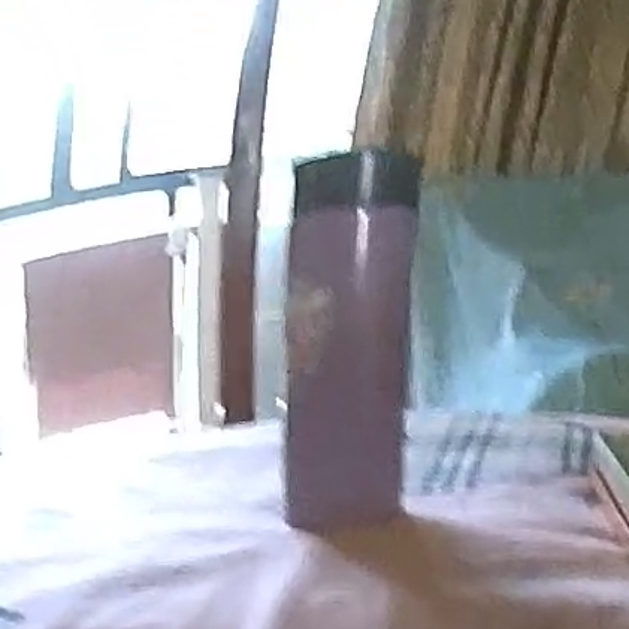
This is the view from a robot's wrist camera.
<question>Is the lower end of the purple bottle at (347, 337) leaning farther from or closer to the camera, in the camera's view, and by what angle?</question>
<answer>farther by 3°</answer>
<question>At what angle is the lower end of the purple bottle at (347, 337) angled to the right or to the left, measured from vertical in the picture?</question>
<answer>left by 4°</answer>
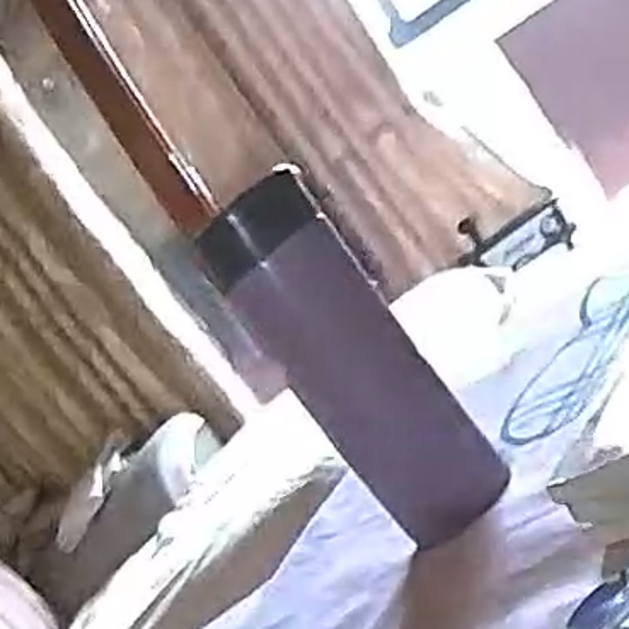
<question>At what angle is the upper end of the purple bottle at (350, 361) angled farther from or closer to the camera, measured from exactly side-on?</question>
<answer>closer by 3°</answer>
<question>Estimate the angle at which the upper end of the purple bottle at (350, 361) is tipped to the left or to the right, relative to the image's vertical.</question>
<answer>left by 36°</answer>
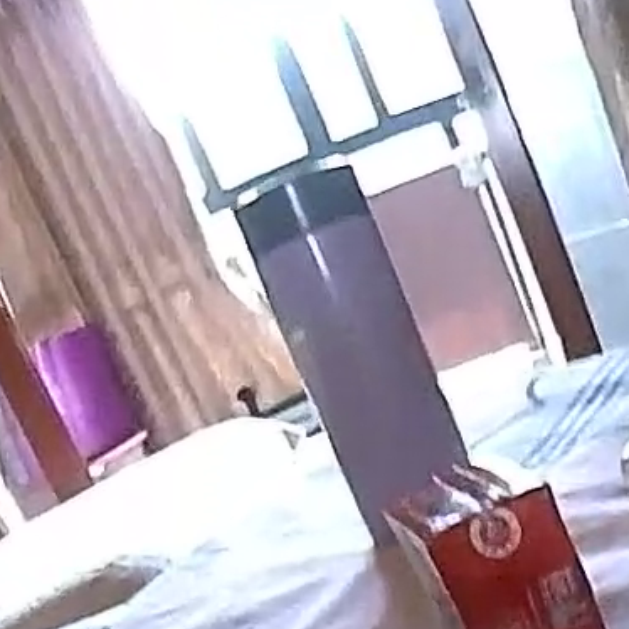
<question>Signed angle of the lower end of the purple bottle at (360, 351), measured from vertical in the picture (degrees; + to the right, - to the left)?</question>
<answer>23</answer>
